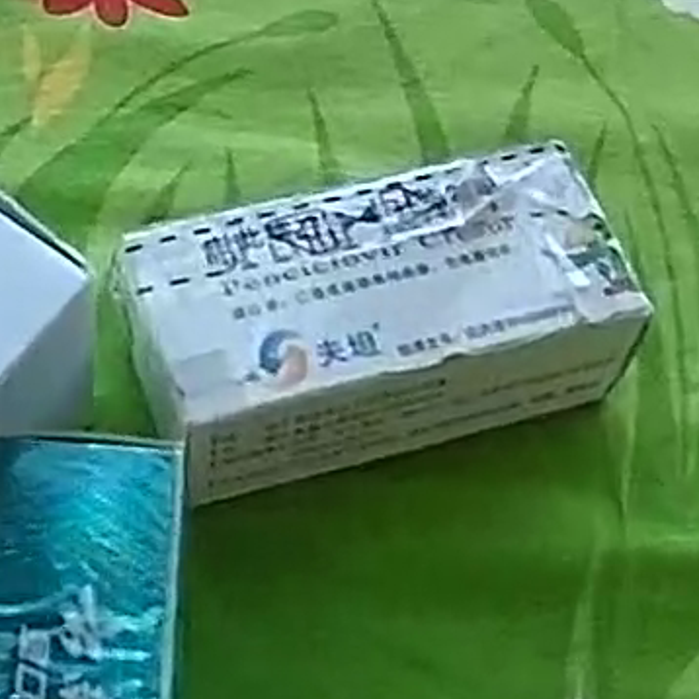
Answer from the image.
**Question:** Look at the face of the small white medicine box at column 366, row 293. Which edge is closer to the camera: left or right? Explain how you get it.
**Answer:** Normal (right, down, forward): (0.15, -0.52, -0.84)
Result: left

